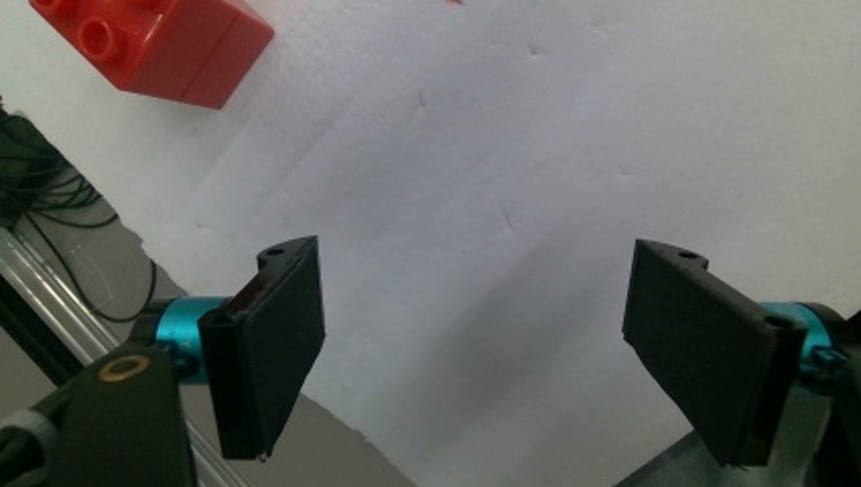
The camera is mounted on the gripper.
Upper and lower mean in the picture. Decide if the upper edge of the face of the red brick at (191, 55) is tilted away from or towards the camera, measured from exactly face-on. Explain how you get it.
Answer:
Normal (right, down, forward): [0.72, 0.69, -0.02]
Result: Towards.
